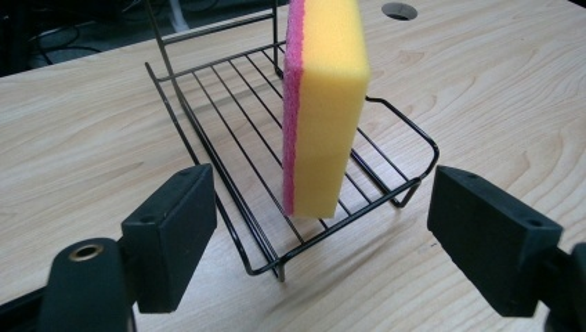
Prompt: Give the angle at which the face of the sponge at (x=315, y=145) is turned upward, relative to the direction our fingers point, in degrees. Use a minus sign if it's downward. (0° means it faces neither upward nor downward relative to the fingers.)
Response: -36

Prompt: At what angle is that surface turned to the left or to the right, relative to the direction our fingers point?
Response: To the left by 2°.

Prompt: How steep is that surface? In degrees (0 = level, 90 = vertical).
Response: 90°.

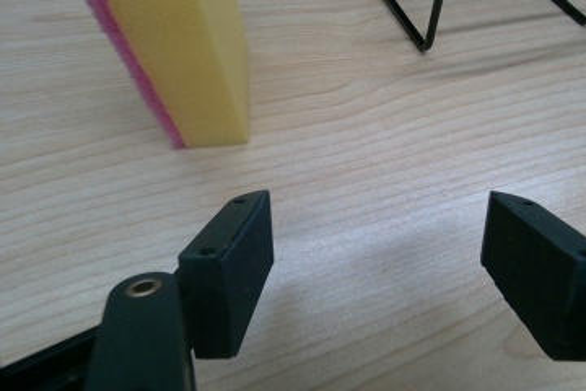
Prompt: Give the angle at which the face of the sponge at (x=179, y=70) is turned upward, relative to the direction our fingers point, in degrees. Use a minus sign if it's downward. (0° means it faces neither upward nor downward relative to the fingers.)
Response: -41

